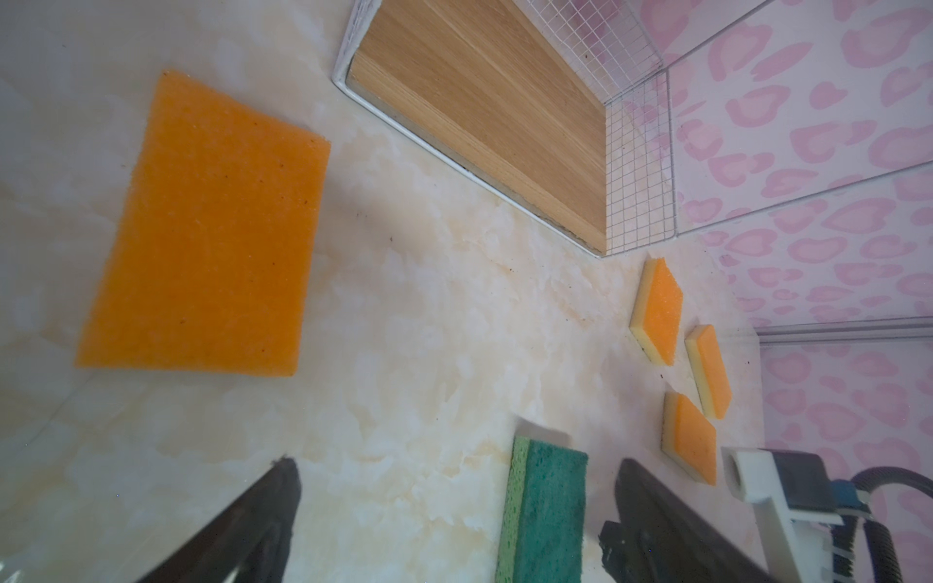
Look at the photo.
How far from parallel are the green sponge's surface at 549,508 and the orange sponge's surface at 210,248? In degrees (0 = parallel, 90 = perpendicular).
4 degrees
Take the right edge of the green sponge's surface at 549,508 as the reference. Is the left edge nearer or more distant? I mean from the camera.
nearer
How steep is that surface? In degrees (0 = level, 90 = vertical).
1 degree
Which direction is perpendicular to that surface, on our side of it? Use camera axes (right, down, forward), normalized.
[0.62, -0.15, -0.77]
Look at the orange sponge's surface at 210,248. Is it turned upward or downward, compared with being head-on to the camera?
up
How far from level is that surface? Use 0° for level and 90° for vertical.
3 degrees
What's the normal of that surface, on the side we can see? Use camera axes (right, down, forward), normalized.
[0.67, -0.14, -0.73]
